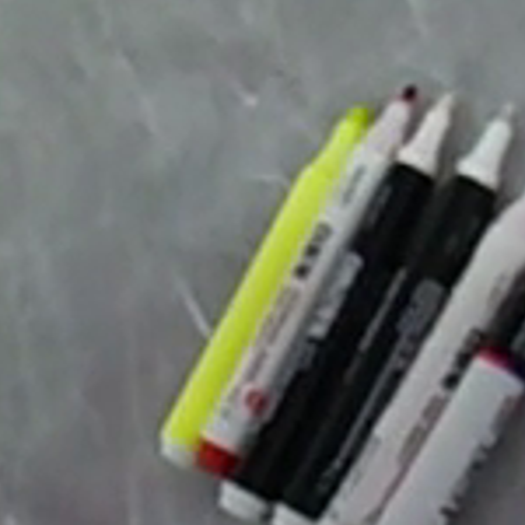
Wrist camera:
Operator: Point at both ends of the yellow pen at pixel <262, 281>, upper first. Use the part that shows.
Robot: <357, 105> and <165, 458>
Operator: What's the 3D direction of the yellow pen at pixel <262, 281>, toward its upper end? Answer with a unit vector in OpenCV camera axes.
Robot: [0.48, -0.87, 0.12]
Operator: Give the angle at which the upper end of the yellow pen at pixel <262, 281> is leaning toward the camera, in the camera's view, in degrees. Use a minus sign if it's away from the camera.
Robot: -6
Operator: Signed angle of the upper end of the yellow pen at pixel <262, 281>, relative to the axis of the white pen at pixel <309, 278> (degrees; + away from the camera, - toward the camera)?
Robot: -1
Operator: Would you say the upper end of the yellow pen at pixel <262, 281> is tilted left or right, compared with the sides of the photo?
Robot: right
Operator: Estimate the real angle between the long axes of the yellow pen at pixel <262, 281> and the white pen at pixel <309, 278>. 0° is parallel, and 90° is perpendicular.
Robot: 1 degree
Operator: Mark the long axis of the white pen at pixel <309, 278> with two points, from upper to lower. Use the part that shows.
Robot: <407, 85> and <209, 471>
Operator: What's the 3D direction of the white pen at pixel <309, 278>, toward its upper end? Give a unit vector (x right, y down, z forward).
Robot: [0.46, -0.88, 0.13]
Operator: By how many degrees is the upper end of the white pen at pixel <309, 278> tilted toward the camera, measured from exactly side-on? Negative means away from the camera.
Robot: -8
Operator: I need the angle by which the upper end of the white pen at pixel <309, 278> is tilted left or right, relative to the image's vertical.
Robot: 27 degrees right
